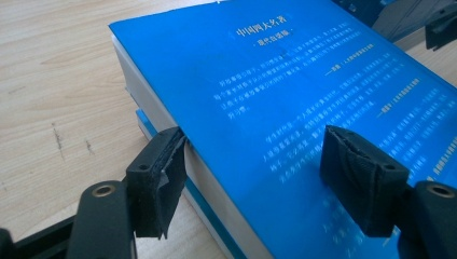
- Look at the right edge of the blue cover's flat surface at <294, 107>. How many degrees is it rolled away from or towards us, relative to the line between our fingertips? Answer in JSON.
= {"direction": "away", "degrees": 8}
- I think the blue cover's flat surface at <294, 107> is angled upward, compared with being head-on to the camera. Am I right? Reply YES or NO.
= YES
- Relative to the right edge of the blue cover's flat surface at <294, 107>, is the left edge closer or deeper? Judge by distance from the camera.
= closer
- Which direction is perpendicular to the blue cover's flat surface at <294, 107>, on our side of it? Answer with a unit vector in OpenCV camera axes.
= (0.13, -0.51, -0.85)
